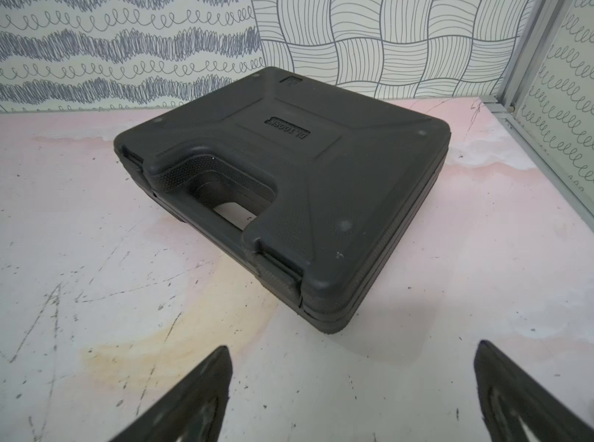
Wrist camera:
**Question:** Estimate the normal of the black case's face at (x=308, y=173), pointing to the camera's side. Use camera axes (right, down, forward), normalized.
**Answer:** [-0.16, -0.65, -0.75]

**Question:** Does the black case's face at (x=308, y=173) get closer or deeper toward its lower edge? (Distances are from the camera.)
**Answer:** Closer.

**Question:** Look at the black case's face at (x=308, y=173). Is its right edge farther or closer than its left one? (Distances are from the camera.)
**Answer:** Closer.

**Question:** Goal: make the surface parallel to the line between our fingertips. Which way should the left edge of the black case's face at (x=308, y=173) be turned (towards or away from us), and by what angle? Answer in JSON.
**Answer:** {"turn": "none", "degrees": 0}

